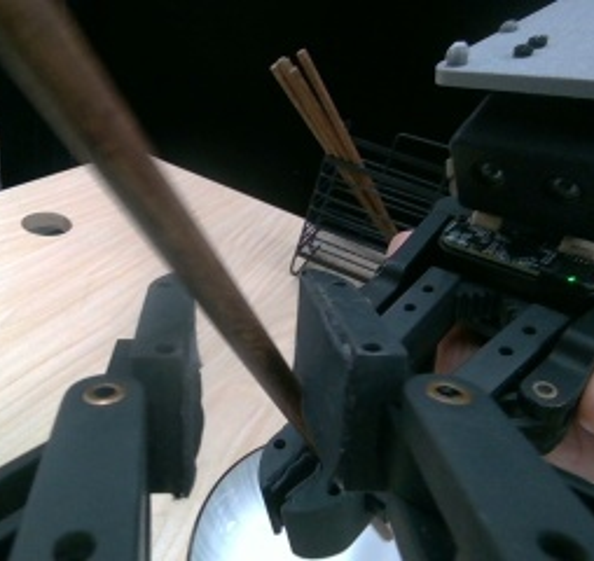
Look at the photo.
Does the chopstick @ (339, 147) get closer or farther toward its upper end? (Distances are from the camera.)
closer

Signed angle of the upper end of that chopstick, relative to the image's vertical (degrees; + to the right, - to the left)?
-31

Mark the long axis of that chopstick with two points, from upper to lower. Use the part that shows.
(285, 54) and (392, 237)

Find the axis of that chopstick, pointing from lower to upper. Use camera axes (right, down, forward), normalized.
(-0.48, -0.63, -0.61)

